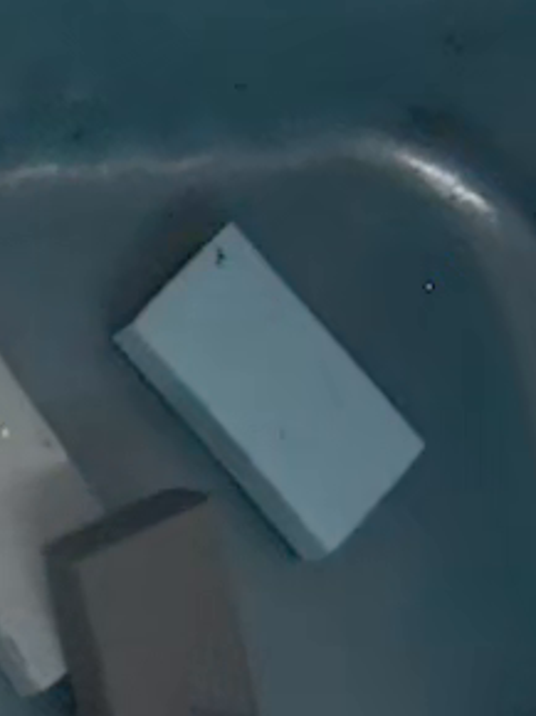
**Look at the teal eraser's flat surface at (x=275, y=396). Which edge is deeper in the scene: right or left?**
The right edge.

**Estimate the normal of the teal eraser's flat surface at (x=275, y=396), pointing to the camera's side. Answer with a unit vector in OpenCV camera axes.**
[0.47, -0.19, -0.86]

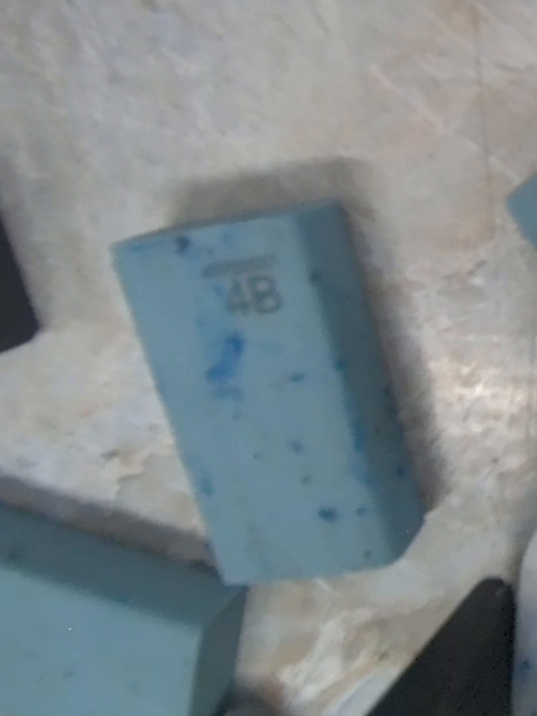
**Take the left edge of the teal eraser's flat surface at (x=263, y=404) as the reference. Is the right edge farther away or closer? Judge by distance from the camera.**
Closer.

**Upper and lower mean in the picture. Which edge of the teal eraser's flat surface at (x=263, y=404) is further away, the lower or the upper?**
The lower edge.

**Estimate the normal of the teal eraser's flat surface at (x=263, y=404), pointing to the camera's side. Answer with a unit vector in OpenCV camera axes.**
[-0.56, 0.37, -0.74]

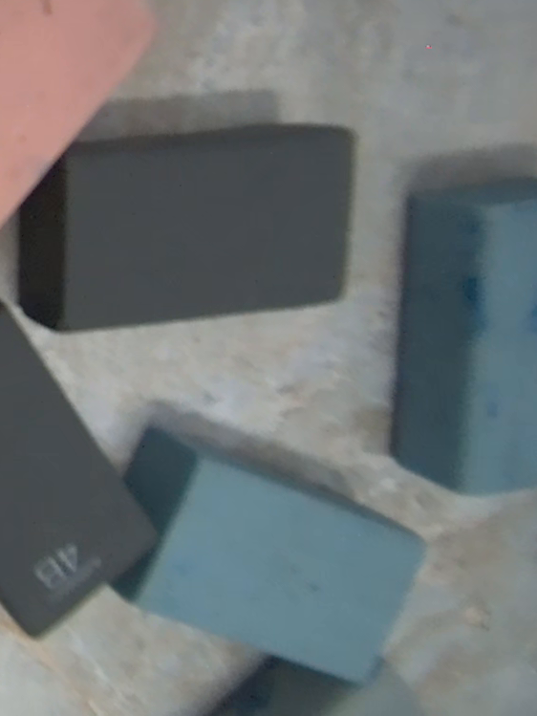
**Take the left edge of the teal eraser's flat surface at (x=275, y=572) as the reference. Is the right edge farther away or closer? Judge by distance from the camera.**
Farther away.

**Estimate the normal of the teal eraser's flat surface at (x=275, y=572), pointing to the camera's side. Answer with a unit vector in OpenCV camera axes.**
[0.74, 0.30, -0.60]

